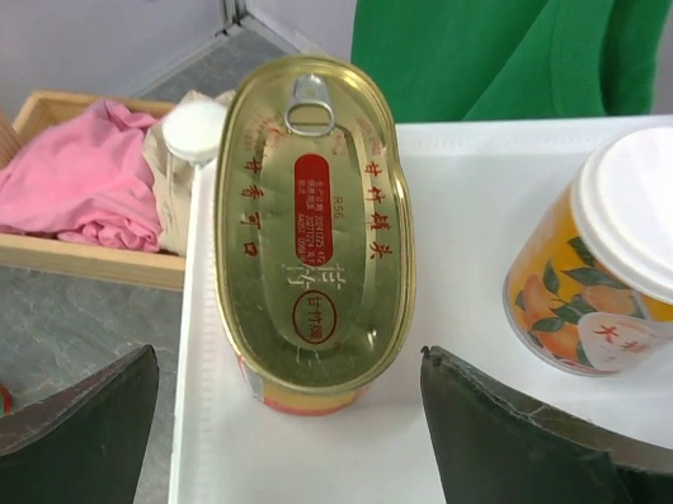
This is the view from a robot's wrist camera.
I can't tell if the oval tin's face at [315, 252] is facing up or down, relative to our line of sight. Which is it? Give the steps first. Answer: Normal (right, down, forward): x=0.12, y=-0.48, z=-0.87
Result: Up
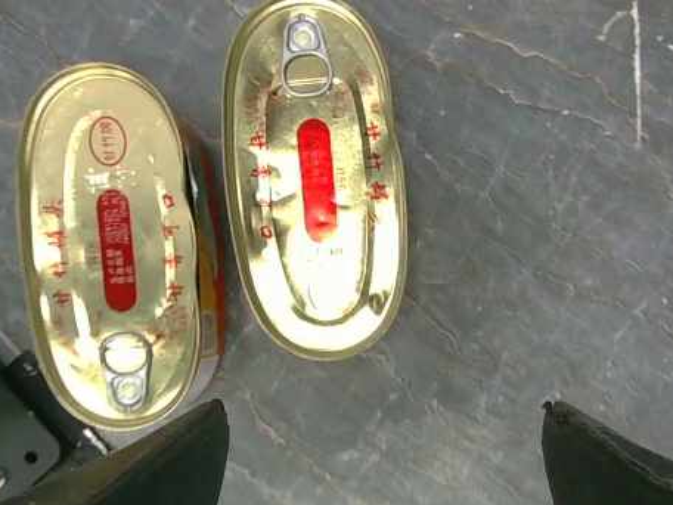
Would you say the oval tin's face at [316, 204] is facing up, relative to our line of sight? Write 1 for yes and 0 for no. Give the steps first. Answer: Normal (right, down, forward): x=-0.09, y=-0.13, z=-0.99
Result: 1
